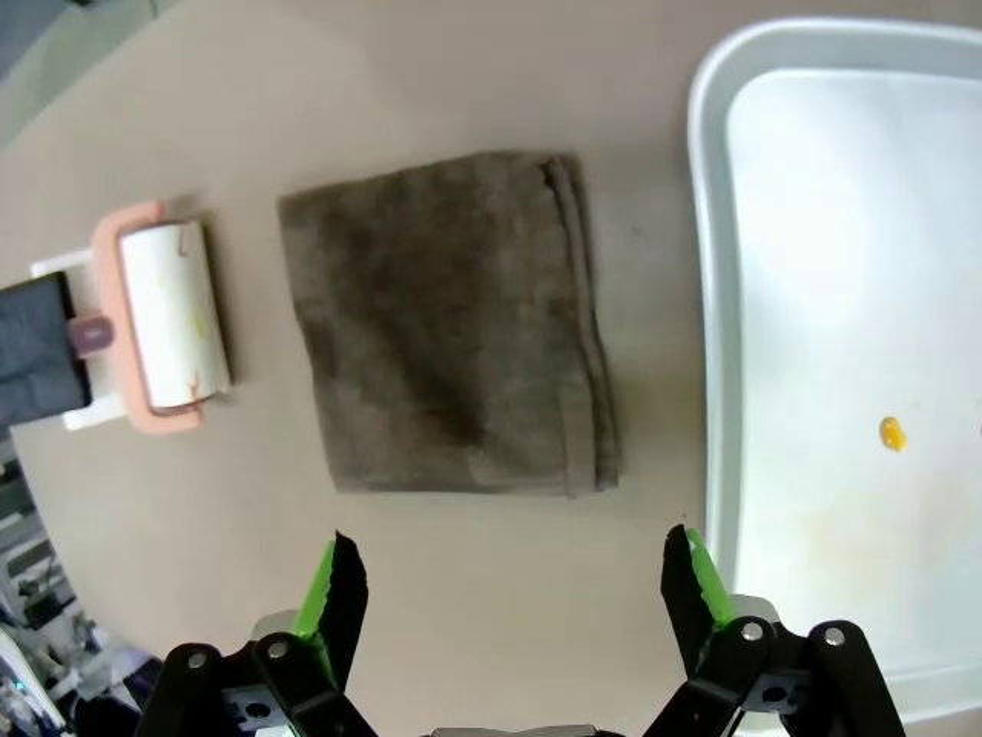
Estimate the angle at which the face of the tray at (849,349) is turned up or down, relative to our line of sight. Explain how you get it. Normal (right, down, forward): x=-0.31, y=0.25, z=-0.92
Result: 13 degrees down
